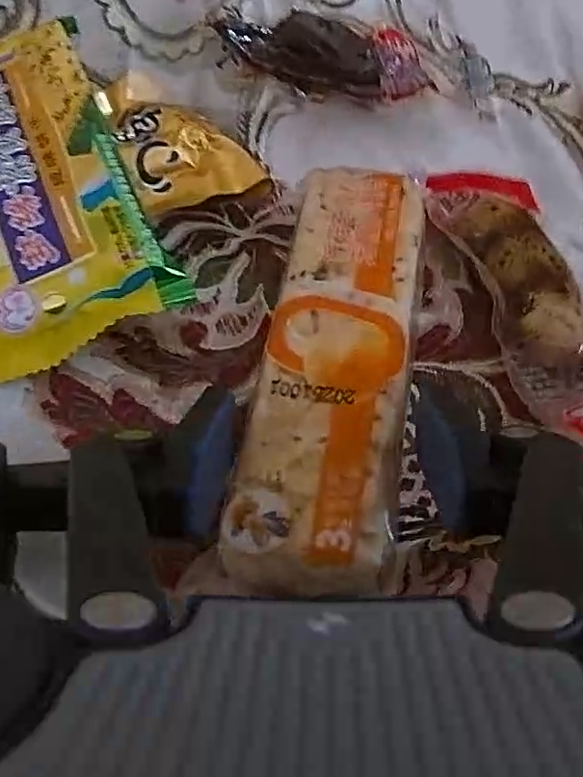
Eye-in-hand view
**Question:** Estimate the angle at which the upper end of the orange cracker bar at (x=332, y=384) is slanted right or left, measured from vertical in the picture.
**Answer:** 10 degrees right

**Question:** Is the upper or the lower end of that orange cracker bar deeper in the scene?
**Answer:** upper

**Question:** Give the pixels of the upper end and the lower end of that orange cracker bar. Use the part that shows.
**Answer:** (x=369, y=169) and (x=292, y=597)

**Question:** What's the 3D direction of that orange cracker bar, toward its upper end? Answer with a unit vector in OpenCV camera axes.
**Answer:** x=0.18, y=-0.85, z=0.49

